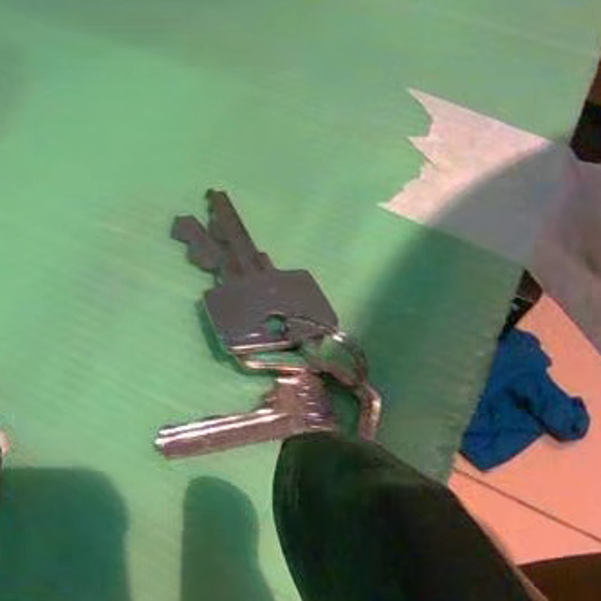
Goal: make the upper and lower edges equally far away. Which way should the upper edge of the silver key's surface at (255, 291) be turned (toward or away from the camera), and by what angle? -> Turn it toward the camera by 45 degrees.
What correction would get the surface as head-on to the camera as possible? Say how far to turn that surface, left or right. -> Turn it left by 7 degrees.
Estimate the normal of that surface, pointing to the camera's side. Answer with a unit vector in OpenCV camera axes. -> (0.13, -0.70, -0.70)
